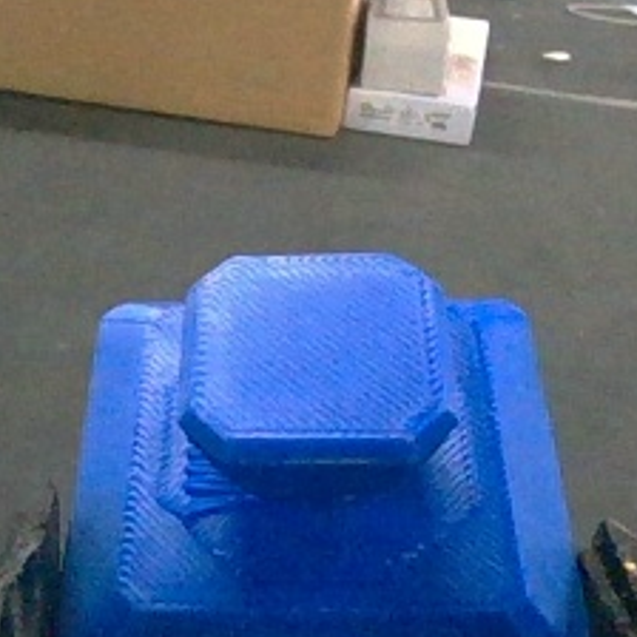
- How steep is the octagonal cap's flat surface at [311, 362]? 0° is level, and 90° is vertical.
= 23 degrees
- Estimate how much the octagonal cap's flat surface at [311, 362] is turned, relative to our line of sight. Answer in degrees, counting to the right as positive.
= -2
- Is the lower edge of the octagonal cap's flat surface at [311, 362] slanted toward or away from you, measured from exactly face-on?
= toward
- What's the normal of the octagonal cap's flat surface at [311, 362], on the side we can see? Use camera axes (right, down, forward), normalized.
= (-0.03, -0.68, -0.73)
